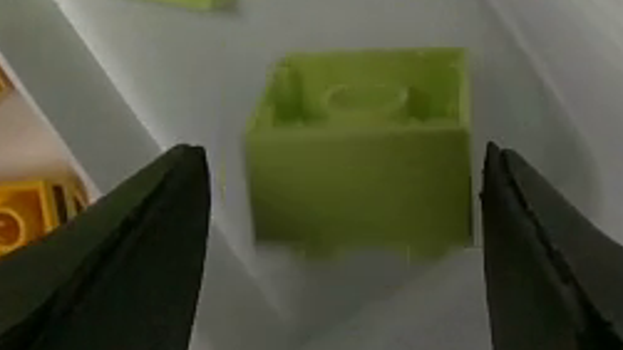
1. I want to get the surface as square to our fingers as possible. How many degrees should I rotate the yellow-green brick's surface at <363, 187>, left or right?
turn it 7° right
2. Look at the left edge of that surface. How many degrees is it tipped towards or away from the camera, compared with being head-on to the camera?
8° away
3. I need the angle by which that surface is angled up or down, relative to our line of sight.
23° down
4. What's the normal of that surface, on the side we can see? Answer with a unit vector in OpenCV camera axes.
x=-0.18, y=0.38, z=-0.91
